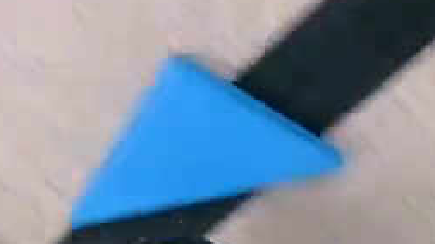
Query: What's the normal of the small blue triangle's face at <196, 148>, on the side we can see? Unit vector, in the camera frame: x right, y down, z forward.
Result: (-0.08, 0.38, -0.92)
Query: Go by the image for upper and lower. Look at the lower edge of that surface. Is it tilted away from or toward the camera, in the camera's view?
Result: away from the camera
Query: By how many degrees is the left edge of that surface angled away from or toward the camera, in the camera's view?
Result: away from the camera by 7 degrees
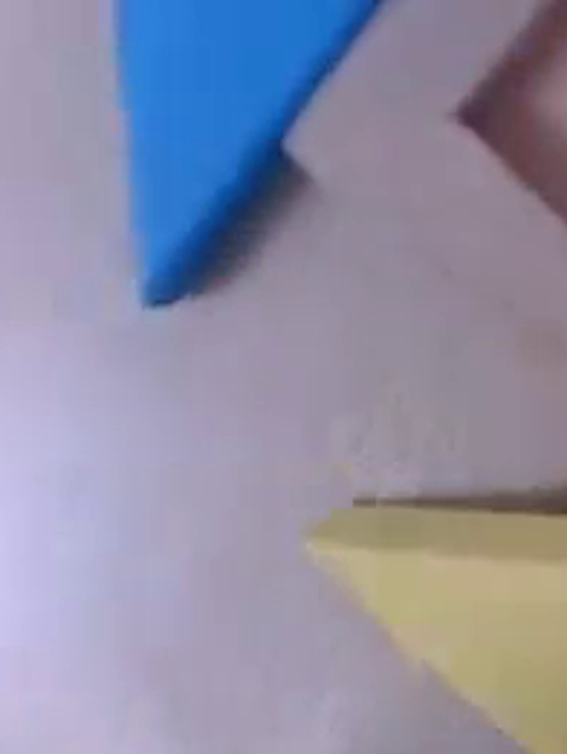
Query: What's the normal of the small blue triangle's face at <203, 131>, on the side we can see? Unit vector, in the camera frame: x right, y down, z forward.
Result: (-0.29, 0.11, -0.95)
